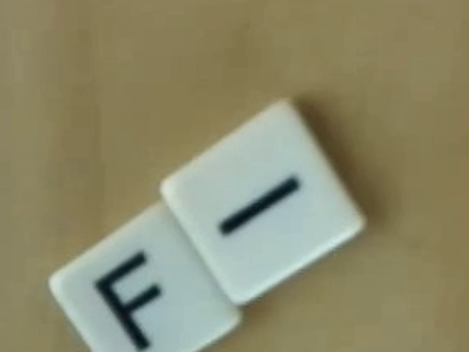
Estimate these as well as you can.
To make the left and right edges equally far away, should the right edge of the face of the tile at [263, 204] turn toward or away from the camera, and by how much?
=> Turn it away from the camera by 2°.
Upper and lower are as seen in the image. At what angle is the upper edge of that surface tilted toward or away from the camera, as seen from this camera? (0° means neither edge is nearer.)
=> Toward by 7°.
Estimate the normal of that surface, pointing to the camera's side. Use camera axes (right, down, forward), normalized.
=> x=-0.06, y=0.11, z=-0.99
